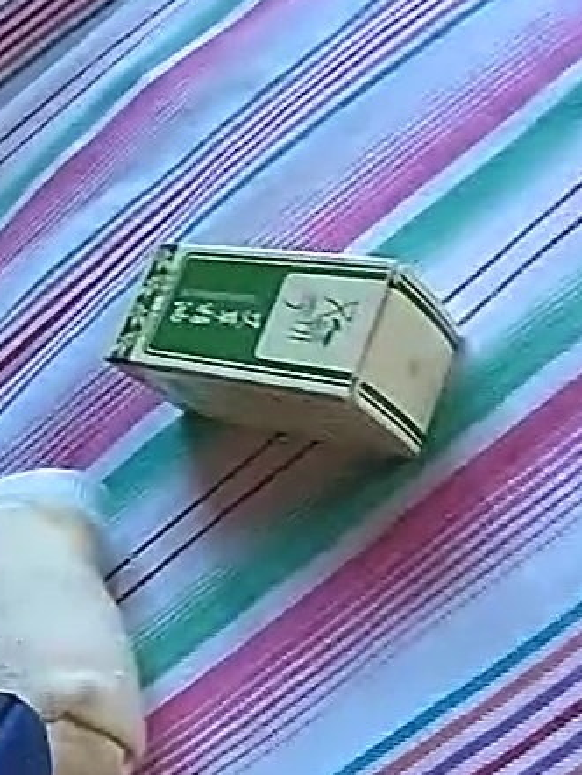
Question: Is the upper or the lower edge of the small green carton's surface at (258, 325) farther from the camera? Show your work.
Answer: Normal (right, down, forward): x=-0.54, y=-0.40, z=-0.74
Result: upper

